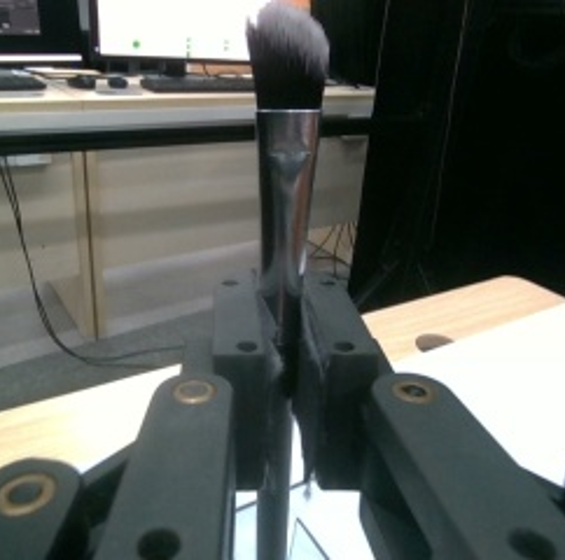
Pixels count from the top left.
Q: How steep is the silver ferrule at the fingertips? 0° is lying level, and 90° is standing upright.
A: 85°.
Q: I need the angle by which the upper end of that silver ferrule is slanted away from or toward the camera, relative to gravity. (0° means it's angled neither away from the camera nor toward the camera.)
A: 5° away from the camera.
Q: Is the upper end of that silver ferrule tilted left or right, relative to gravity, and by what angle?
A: 0°.
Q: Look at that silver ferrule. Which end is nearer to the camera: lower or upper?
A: The upper end.
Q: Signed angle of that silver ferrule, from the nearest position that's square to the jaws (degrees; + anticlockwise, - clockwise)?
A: -1
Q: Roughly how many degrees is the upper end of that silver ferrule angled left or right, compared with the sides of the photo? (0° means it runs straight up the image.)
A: 3° right.
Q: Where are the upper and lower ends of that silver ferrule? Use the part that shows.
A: x=291, y=110 and x=277, y=344
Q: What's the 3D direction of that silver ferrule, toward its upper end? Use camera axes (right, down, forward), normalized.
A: x=0.06, y=-0.94, z=-0.33
